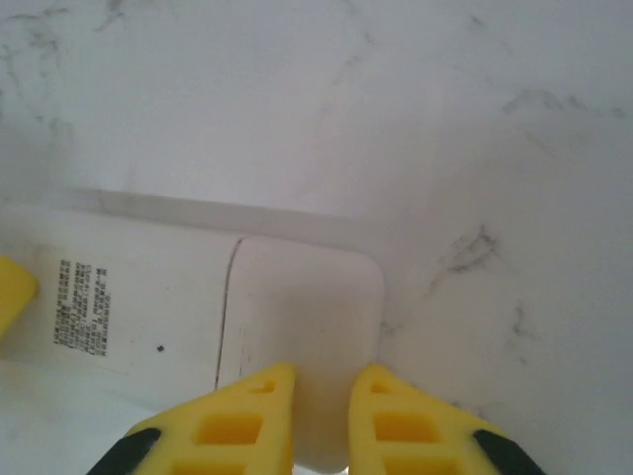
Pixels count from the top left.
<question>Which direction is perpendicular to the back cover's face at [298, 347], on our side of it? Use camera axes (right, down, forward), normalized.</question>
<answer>(-0.22, -0.01, -0.98)</answer>
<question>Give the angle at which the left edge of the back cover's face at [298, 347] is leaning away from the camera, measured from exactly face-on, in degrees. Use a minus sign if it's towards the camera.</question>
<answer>16</answer>
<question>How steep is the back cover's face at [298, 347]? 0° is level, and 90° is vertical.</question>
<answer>5 degrees</answer>
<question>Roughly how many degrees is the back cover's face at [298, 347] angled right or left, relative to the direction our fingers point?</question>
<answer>13 degrees left</answer>
